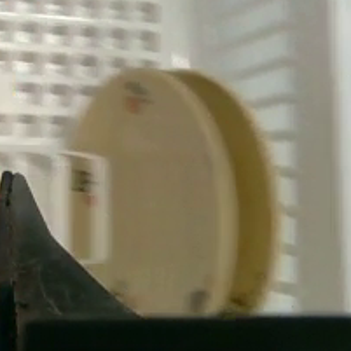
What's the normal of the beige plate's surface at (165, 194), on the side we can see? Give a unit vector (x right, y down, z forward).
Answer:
x=-0.74, y=-0.03, z=-0.68
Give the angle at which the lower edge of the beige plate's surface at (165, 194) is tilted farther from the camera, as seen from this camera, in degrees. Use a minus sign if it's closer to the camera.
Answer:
-1
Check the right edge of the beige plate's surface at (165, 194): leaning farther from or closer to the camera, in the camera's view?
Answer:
closer
